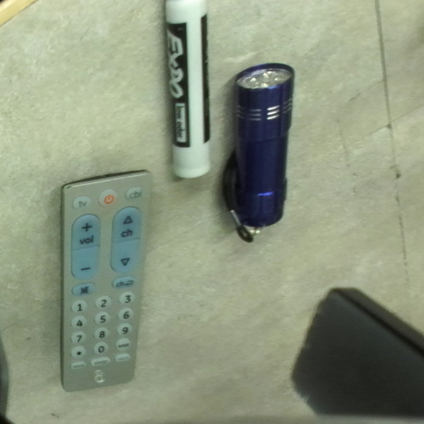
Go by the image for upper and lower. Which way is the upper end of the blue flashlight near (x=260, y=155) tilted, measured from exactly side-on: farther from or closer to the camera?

closer

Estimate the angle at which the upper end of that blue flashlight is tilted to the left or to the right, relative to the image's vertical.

right by 5°

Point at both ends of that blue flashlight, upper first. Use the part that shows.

(x=268, y=63) and (x=252, y=241)

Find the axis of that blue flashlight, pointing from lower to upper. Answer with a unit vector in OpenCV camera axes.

x=0.00, y=-0.81, z=-0.59

